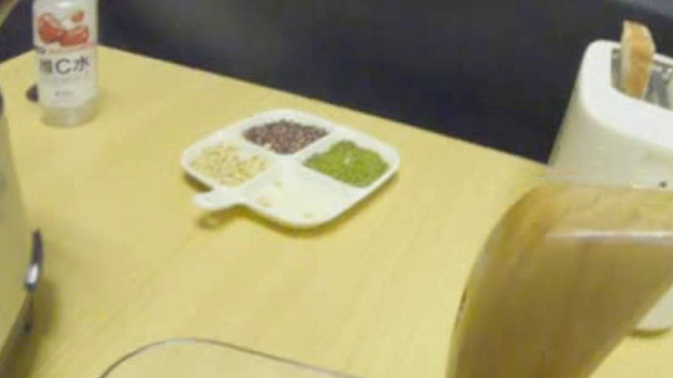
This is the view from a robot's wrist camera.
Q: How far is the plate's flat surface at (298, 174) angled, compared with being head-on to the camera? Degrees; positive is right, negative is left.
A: 8
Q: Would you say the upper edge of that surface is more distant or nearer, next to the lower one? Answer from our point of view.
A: More distant
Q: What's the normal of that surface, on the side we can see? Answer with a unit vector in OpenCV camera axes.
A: (0.10, -0.83, -0.55)
